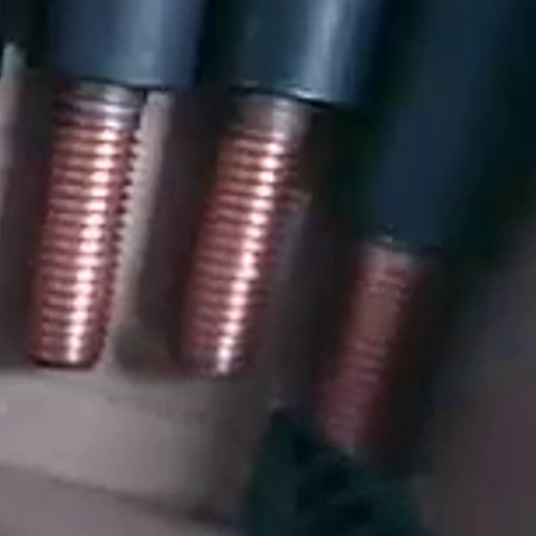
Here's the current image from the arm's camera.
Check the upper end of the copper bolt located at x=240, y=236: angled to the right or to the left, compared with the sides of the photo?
To the right.
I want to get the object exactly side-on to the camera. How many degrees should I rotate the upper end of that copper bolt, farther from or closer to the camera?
Turn it 9° farther from the camera.
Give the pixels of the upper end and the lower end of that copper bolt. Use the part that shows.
x=274, y=96 and x=207, y=375
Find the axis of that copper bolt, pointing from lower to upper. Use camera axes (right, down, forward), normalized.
x=0.23, y=-0.96, z=-0.17
